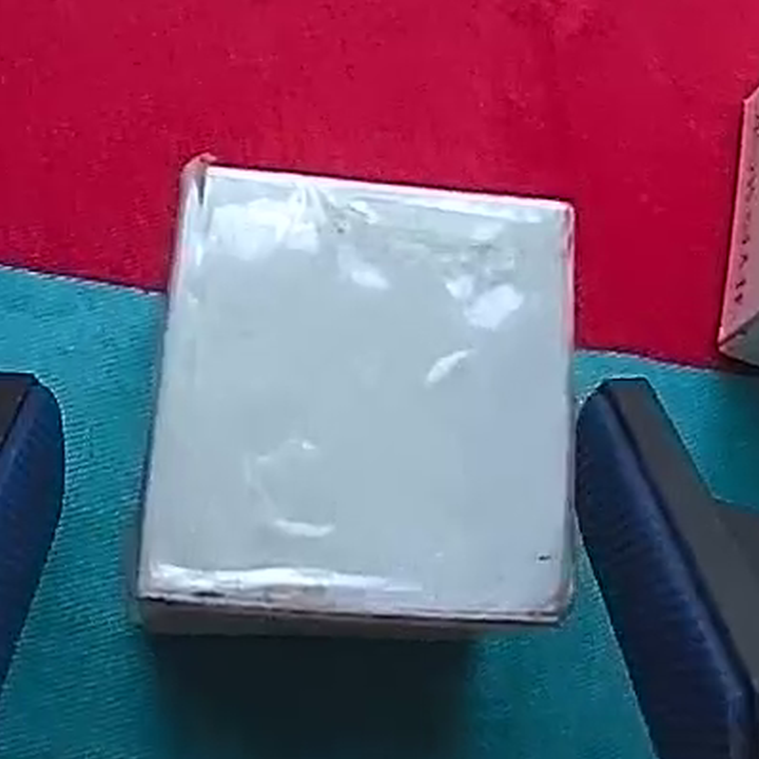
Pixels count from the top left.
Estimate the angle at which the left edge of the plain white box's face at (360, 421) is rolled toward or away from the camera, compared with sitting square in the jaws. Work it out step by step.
Normal (right, down, forward): (0.10, -0.21, -0.97)
Line between the fingertips: (1.00, 0.00, 0.07)
Result: 2 deg toward the camera
